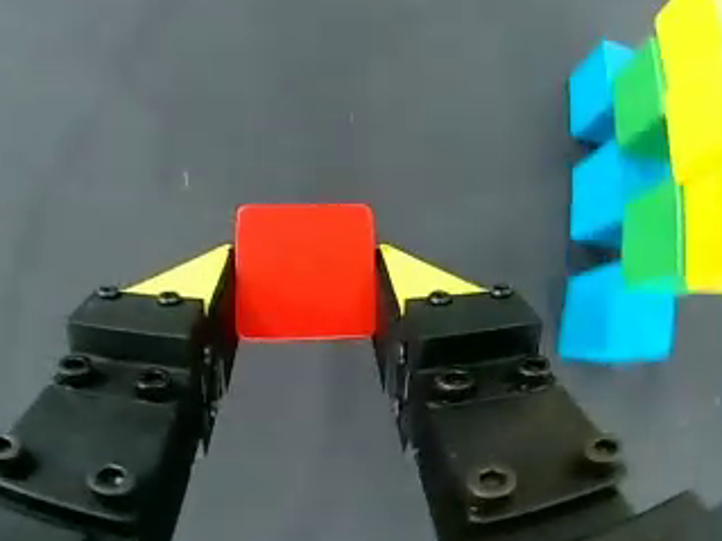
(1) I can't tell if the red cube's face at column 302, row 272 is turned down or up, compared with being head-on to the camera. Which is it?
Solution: Up
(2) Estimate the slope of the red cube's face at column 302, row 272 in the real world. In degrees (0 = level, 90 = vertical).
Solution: 2 deg
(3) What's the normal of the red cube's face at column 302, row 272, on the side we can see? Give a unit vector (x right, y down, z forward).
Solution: (0.12, -0.15, -0.98)
